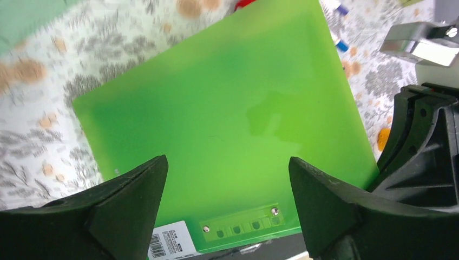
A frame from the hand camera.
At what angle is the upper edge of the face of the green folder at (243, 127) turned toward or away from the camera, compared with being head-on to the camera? Toward the camera by 7 degrees
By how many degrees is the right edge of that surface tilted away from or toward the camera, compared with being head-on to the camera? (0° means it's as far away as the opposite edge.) Toward the camera by 6 degrees
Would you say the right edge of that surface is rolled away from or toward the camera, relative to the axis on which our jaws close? Toward the camera
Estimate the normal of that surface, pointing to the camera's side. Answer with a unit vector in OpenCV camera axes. x=-0.16, y=0.12, z=-0.98
